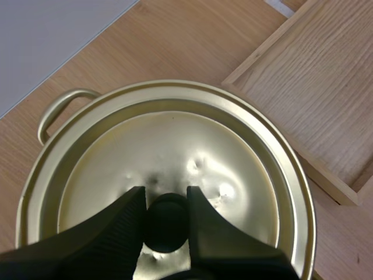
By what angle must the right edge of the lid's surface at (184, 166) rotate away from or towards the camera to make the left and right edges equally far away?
0°
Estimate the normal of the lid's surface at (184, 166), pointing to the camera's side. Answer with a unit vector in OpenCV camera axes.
x=0.00, y=-0.14, z=-0.99
